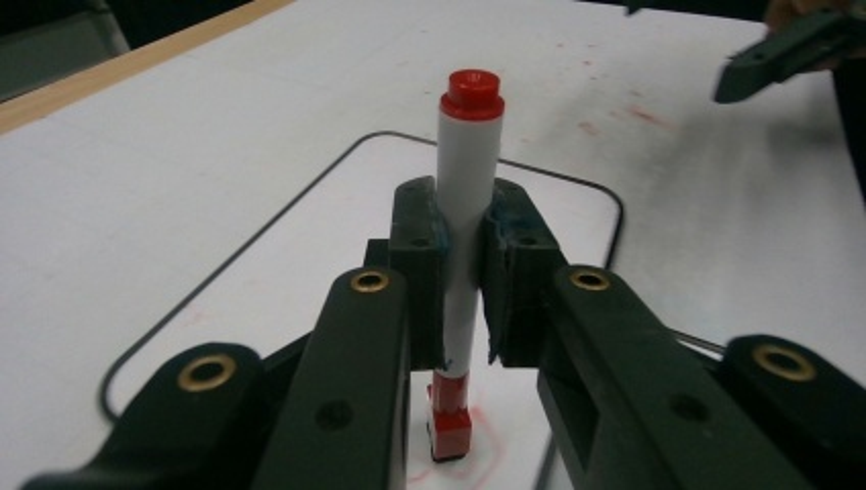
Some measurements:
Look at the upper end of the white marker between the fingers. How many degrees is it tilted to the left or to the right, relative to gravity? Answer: 0°
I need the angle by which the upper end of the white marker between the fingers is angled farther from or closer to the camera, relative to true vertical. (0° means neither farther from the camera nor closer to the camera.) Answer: 18° farther from the camera
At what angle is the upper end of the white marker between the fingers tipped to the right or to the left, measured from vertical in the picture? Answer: 3° to the right
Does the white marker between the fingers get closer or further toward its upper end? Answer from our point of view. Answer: Closer
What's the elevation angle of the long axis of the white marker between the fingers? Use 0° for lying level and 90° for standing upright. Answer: 72°
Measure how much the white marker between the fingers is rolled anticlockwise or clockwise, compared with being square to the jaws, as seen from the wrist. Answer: 1° clockwise
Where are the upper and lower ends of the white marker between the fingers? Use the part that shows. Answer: (472, 70) and (448, 461)
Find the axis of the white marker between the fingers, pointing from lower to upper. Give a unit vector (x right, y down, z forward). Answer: [0.02, -0.89, -0.45]
